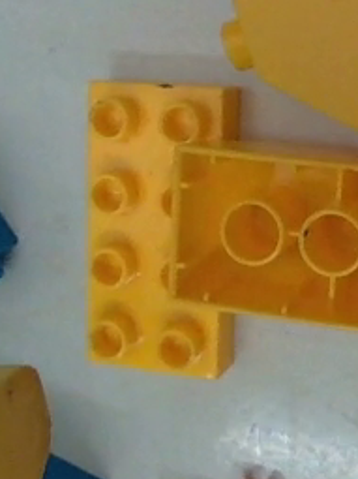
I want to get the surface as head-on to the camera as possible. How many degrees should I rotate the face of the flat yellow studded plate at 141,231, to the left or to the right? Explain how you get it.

Normal (right, down, forward): (-0.45, 0.21, -0.87)
Result: Turn it to the right by 30°

